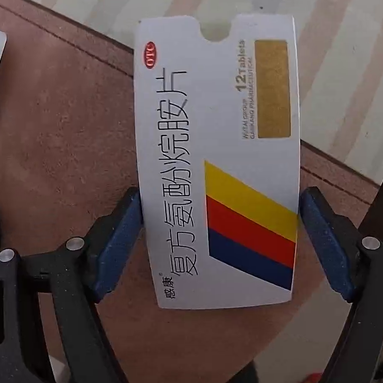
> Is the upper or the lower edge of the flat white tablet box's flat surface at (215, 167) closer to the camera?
upper
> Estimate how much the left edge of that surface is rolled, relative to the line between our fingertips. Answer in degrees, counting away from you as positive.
0
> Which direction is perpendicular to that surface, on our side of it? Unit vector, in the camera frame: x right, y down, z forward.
[-0.12, 0.27, -0.95]
